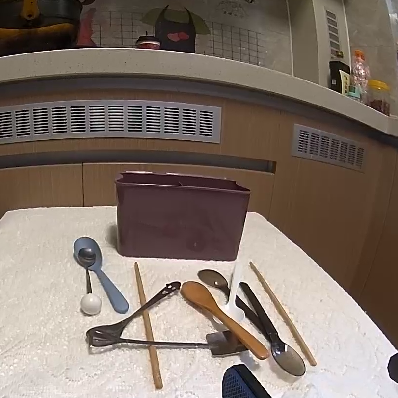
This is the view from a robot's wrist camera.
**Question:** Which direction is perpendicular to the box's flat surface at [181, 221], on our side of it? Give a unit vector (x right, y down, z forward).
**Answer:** (0.22, 0.29, -0.93)

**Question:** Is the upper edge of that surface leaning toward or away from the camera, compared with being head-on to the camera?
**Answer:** Toward.

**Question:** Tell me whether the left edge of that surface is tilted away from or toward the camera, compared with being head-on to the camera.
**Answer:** Toward.

